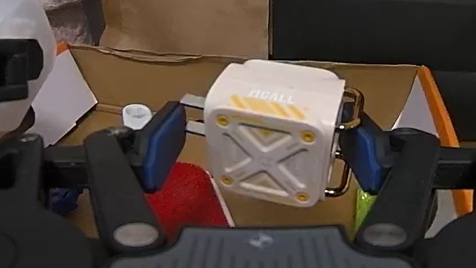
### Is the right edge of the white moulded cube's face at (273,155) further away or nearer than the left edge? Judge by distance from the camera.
nearer

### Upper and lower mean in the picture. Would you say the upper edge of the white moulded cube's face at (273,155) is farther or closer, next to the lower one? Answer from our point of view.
closer

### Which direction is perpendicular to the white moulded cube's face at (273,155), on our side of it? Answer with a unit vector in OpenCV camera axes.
x=-0.35, y=0.55, z=-0.76

